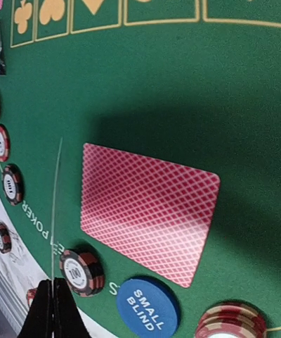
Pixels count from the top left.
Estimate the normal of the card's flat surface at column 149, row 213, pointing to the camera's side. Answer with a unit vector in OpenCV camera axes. [-0.56, 0.17, -0.81]
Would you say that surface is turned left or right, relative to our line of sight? left
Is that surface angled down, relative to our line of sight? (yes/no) yes
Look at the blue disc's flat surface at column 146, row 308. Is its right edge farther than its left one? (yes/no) no
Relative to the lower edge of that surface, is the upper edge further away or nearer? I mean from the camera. nearer
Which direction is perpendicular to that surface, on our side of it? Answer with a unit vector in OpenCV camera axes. [-0.56, 0.16, -0.81]
